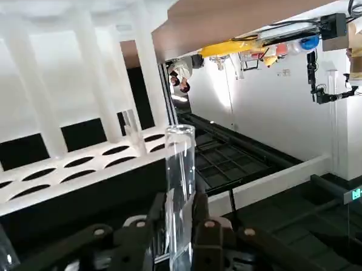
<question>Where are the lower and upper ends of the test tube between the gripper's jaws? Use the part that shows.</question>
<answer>(178, 270) and (181, 124)</answer>
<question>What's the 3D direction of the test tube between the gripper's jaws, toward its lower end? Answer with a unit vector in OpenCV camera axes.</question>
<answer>[-0.02, 0.99, 0.14]</answer>
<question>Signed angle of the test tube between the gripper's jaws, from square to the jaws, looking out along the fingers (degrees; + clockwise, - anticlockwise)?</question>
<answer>2</answer>
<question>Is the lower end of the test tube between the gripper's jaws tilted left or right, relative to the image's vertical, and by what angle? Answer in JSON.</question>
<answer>{"direction": "left", "degrees": 1}</answer>
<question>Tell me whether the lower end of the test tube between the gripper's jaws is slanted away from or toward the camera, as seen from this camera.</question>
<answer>Away.</answer>
